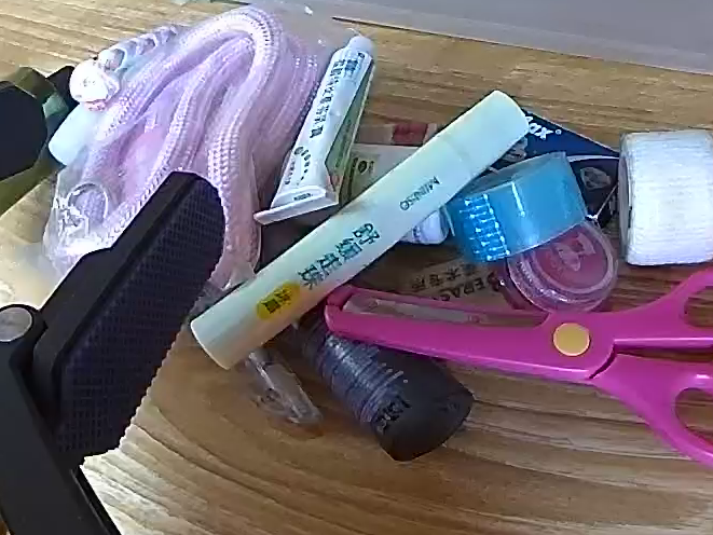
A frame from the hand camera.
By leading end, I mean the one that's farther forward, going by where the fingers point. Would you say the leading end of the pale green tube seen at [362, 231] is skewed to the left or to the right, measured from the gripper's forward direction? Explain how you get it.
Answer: Ends: right [516, 102]; left [207, 353]
Axis, left to right (right, down, forward): [0.76, -0.64, 0.06]
Fingers: [0.19, -0.62, 0.76]
Result: to the right
